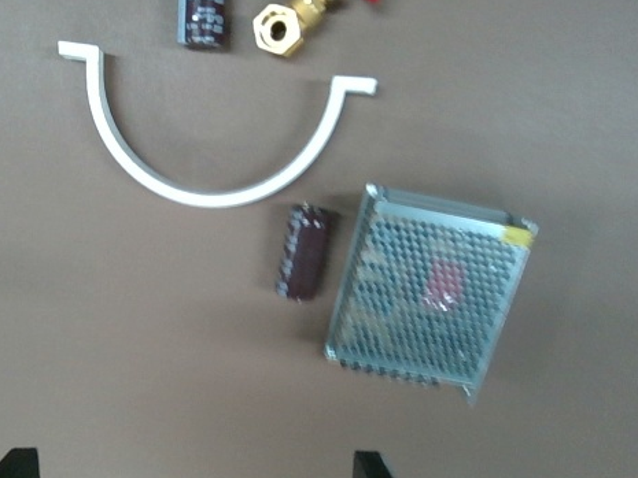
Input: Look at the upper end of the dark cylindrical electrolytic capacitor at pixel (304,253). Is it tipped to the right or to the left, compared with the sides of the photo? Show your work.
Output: Ends: upper (315,206); lower (294,299)
Result: to the right
